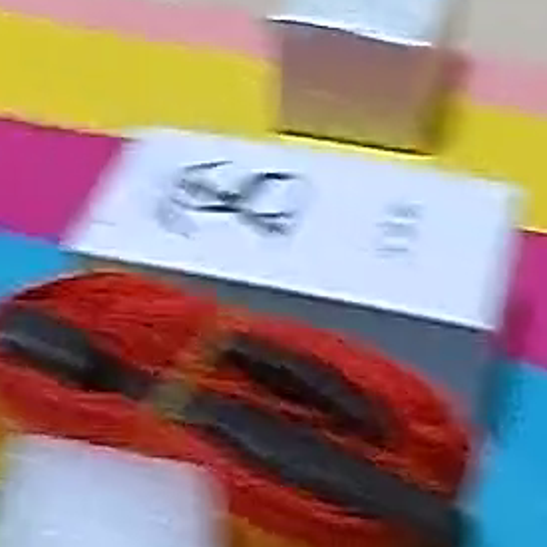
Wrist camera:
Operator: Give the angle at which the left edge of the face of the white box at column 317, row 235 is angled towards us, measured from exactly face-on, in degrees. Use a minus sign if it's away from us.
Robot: 0
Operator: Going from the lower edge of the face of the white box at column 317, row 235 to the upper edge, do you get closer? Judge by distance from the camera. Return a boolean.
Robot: false
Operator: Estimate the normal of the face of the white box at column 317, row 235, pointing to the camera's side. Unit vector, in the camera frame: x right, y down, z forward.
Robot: [-0.03, -0.71, -0.70]
